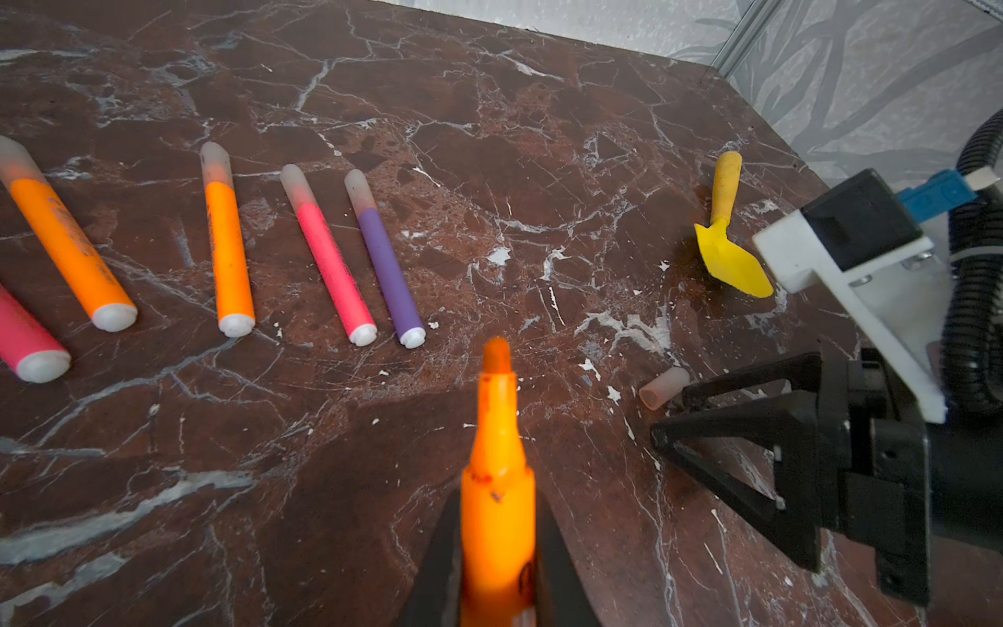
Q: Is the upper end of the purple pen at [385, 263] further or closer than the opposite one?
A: further
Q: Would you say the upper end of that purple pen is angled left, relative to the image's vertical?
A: yes
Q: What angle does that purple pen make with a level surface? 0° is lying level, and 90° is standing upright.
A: 0°
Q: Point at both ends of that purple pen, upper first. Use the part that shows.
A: [350, 170] and [416, 347]
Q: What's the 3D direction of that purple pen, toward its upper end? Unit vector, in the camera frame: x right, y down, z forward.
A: (-0.44, -0.82, 0.38)
